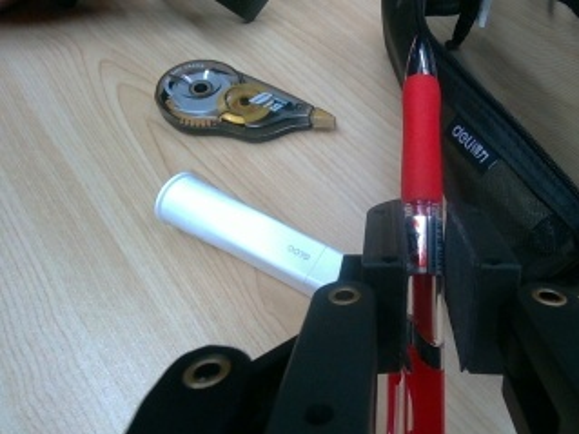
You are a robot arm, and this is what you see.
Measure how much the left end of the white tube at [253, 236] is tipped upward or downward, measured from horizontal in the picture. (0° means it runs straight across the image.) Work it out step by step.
Ends: left [162, 188]; right [335, 280]
Result: 28 degrees up.
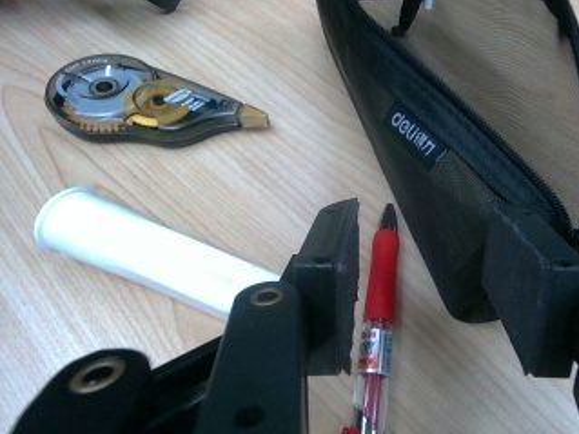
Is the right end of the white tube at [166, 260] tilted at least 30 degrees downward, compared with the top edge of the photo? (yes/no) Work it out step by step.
Ends: right [267, 300]; left [39, 210]
Result: No.
